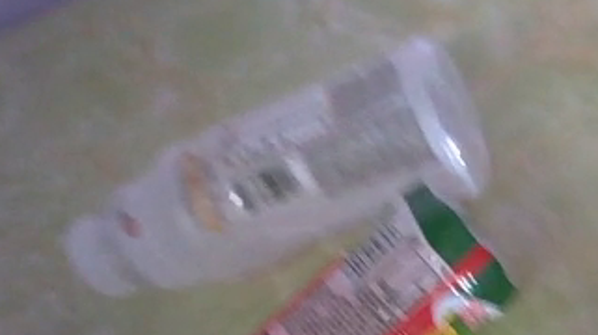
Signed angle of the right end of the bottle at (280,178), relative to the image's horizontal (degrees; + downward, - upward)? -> -25
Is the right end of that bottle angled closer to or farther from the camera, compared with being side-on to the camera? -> Closer
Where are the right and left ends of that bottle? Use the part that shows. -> (466,90) and (78,274)
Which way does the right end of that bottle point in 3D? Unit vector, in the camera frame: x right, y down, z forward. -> x=0.82, y=-0.42, z=-0.38
